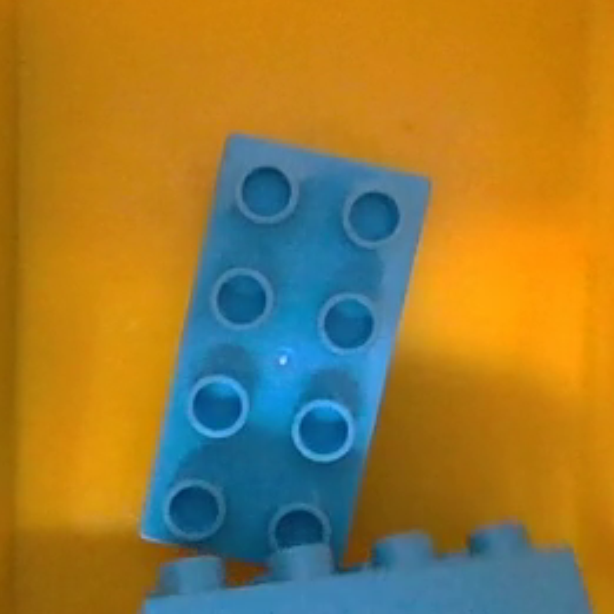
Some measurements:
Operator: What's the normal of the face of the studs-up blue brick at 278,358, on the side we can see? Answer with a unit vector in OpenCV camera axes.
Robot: [0.03, 0.07, -1.00]
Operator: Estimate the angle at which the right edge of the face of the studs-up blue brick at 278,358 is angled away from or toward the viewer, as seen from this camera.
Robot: 0 degrees
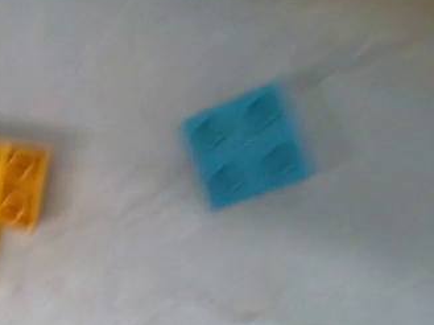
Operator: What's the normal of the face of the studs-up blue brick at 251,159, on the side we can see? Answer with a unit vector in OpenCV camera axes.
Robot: [-0.06, -0.14, -0.99]
